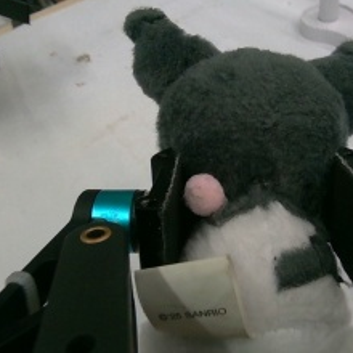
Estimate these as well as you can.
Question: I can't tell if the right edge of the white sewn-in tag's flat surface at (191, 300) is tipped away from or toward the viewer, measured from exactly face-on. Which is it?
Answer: Toward.

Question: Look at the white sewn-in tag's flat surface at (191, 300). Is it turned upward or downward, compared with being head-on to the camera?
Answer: Down.

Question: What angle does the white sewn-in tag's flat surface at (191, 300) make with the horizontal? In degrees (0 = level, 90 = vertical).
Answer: 56°.

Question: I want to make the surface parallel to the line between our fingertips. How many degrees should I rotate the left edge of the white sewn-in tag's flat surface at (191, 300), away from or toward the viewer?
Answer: Turn it 12° toward the viewer.

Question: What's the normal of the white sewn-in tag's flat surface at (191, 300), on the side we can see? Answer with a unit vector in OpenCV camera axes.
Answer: x=-0.32, y=0.29, z=-0.90

